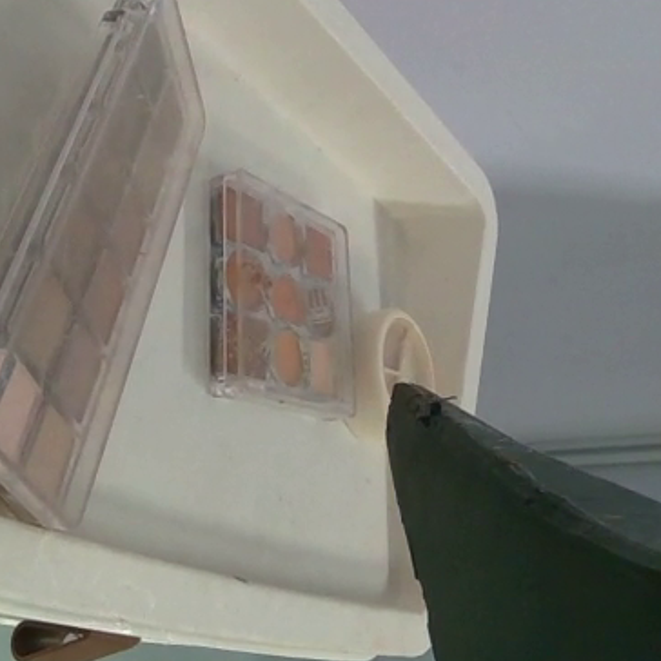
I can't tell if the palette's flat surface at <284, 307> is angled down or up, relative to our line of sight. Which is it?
Up.
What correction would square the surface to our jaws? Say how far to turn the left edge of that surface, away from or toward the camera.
Turn it 44 degrees away from the camera.
